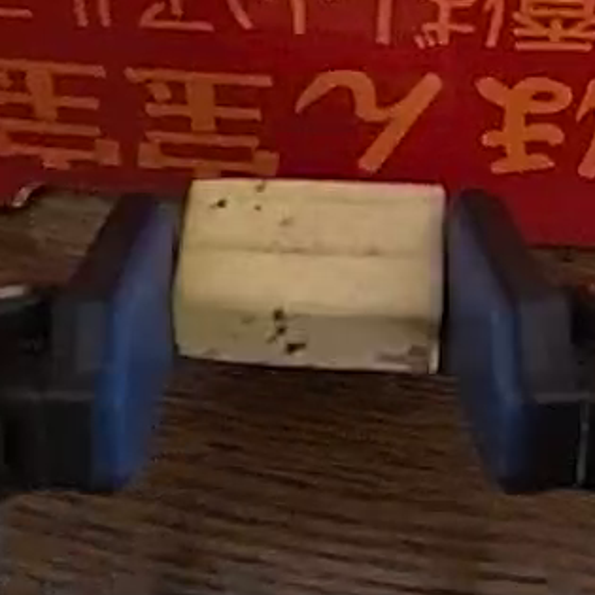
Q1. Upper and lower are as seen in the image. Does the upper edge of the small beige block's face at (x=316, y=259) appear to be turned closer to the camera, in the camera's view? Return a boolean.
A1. False

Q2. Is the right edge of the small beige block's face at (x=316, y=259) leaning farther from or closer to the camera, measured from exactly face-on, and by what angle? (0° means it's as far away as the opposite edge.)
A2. Closer by 3 degrees.

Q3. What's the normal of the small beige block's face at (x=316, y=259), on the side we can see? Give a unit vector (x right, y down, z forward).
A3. (-0.05, -0.60, -0.79)

